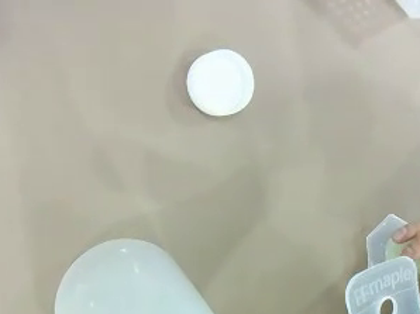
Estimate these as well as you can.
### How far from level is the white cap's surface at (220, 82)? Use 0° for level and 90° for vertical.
1°

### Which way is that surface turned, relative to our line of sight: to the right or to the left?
to the right

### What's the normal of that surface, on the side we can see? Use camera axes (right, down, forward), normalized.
[0.48, -0.05, -0.88]

